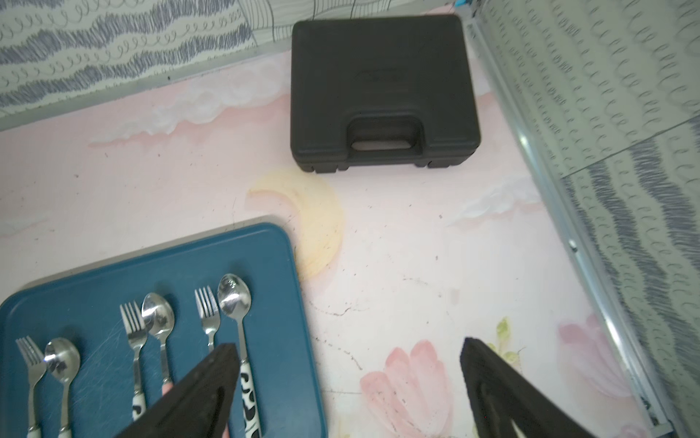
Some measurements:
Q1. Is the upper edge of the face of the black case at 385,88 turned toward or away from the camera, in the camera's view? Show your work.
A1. Normal (right, down, forward): [0.02, -0.19, -0.98]
Result: Away.

